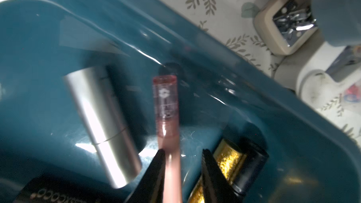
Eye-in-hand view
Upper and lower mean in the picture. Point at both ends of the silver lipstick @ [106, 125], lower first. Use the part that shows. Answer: [129, 183] and [83, 68]
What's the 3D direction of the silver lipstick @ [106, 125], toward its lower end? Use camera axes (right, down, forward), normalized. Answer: [0.26, 0.91, 0.33]
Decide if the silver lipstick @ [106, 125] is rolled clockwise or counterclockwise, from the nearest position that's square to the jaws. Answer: Counterclockwise.
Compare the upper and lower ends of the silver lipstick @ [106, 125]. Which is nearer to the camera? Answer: The upper end.
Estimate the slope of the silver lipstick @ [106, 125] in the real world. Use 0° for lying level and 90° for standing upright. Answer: 1°.
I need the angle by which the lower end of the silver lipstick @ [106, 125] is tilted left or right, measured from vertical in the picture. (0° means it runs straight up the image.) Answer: Right by 22°.
